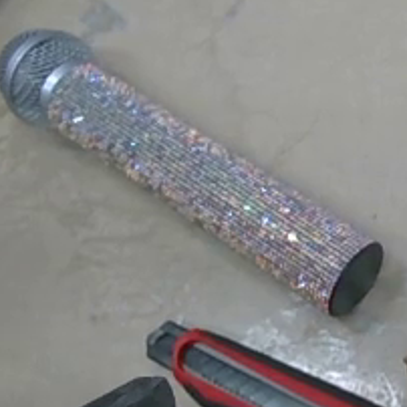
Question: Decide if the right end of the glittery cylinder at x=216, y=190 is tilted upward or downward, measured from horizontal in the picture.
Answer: Downward

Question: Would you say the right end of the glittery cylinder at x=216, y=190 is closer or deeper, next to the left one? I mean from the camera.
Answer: Closer

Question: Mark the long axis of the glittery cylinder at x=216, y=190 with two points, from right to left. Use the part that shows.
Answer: x=369, y=288 and x=47, y=80

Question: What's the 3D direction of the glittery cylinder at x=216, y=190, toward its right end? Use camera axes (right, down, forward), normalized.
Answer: [0.68, 0.46, -0.57]

